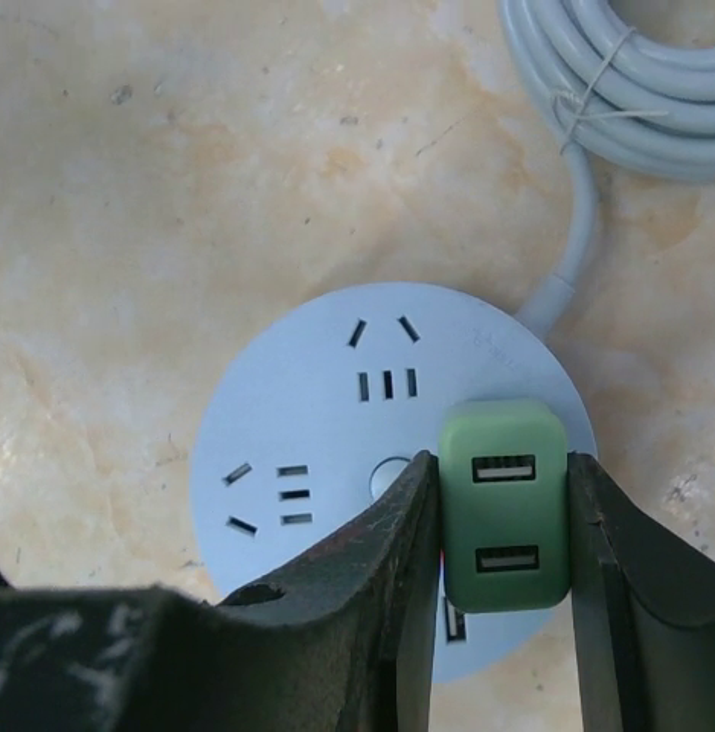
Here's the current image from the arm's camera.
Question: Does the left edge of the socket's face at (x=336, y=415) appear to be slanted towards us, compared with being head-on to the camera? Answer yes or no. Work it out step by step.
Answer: Normal (right, down, forward): x=-0.24, y=-0.01, z=-0.97
Result: no

